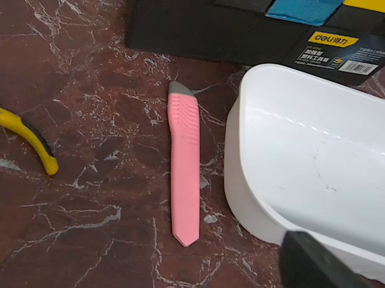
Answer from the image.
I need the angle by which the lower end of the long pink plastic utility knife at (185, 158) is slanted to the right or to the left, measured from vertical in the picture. to the right by 2°
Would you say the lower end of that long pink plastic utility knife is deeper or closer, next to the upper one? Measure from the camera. closer
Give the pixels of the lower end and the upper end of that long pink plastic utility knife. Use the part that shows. (187, 246) and (182, 80)
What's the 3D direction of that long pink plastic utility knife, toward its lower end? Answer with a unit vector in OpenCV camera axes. [0.02, 0.91, -0.41]
